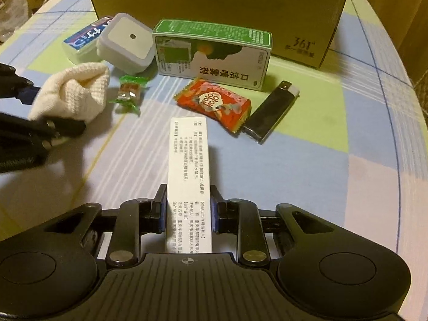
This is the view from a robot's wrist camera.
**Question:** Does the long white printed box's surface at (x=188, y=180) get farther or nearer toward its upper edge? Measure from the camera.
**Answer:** Farther.

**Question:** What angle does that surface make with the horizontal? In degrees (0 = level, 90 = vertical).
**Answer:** 0°.

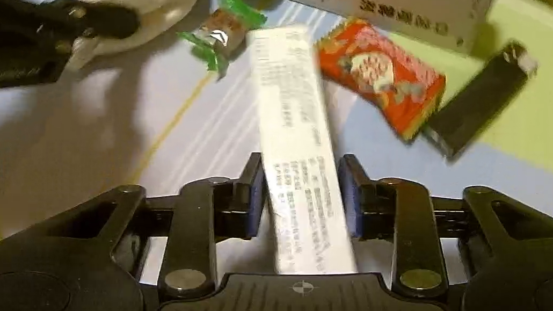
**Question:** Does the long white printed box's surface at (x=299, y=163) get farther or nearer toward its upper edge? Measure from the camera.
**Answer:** Farther.

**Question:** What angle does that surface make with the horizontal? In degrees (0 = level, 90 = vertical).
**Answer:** 1°.

